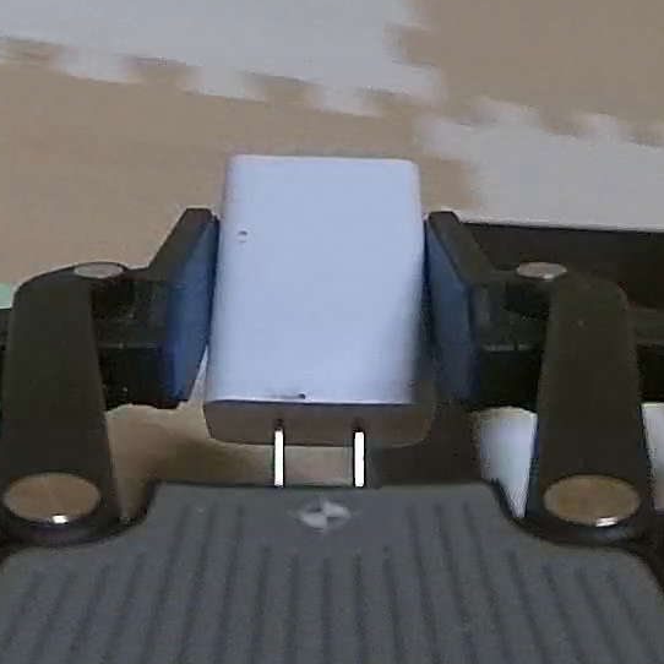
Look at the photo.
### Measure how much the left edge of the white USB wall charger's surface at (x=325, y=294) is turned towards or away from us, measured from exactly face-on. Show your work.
Normal (right, down, forward): [0.06, -0.47, -0.88]
Result: 4 degrees towards us.

